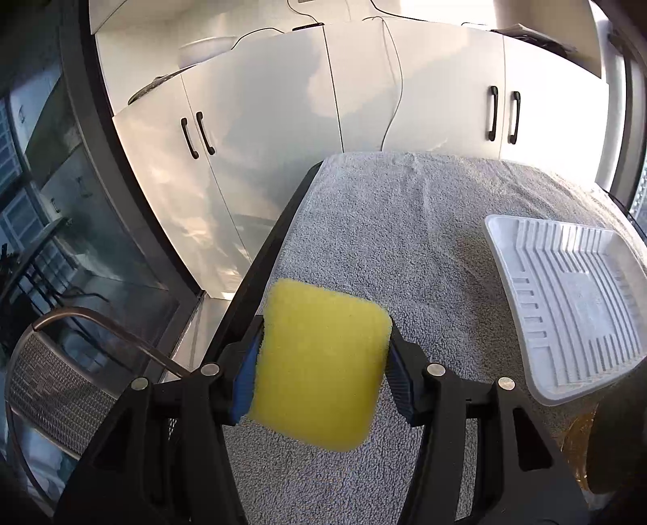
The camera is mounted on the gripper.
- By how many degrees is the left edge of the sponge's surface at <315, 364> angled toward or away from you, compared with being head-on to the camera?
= 2° away from me
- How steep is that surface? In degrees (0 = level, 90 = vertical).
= 18°
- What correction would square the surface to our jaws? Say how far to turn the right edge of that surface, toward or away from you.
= turn it 2° away from me
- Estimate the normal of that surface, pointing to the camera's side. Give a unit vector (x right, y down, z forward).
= (-0.01, -0.51, -0.86)
